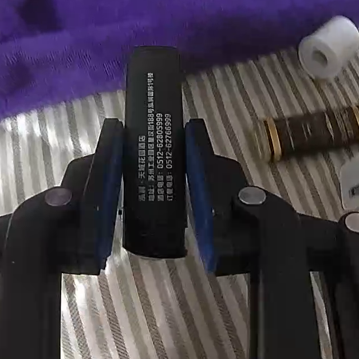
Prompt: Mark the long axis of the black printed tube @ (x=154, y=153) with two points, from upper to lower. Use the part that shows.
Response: (x=154, y=46) and (x=154, y=259)

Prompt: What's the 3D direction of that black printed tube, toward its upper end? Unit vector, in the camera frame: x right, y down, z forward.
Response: [-0.03, -0.98, 0.20]

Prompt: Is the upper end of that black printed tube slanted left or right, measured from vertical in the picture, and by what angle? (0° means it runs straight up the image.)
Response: 0 degrees

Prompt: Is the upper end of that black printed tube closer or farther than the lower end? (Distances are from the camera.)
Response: Farther

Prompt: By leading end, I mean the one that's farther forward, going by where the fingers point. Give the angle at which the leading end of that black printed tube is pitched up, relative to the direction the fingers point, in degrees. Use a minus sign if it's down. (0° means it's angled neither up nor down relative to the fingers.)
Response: 40

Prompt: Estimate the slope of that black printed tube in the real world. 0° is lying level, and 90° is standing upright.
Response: 2 degrees

